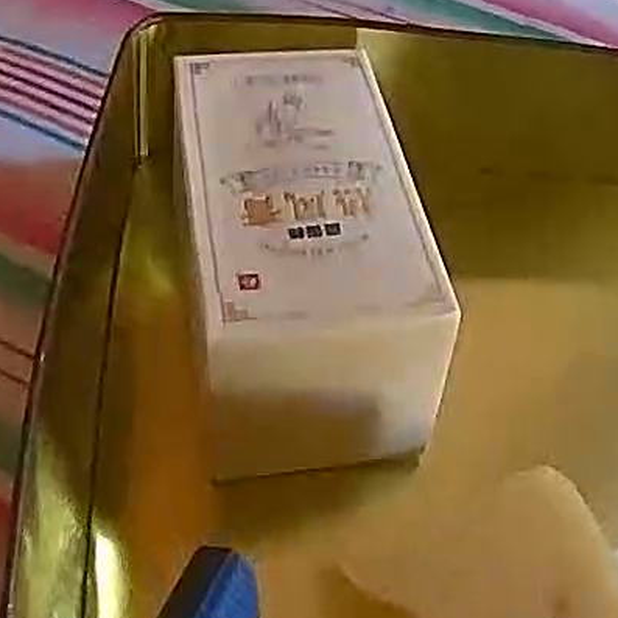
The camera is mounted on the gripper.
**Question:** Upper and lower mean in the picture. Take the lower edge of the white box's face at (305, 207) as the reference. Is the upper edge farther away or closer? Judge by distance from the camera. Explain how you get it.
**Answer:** Normal (right, down, forward): (0.05, -0.61, -0.79)
Result: Farther away.

